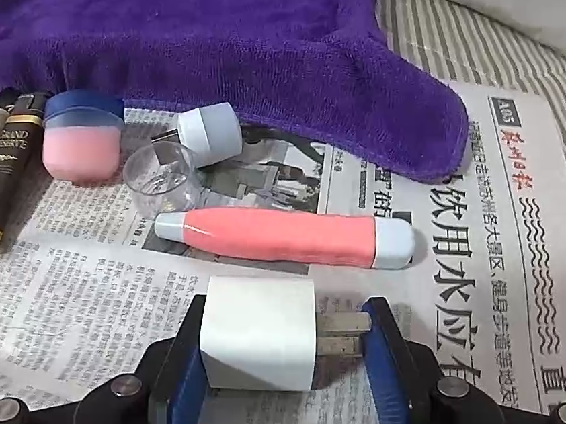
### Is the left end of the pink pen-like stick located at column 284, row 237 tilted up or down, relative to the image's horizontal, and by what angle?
5° up.

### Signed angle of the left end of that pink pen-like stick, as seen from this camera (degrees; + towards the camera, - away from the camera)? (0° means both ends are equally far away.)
-4

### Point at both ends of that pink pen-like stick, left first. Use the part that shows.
column 153, row 224 and column 415, row 248

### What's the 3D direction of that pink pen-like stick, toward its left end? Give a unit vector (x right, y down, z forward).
(-0.99, -0.09, 0.07)

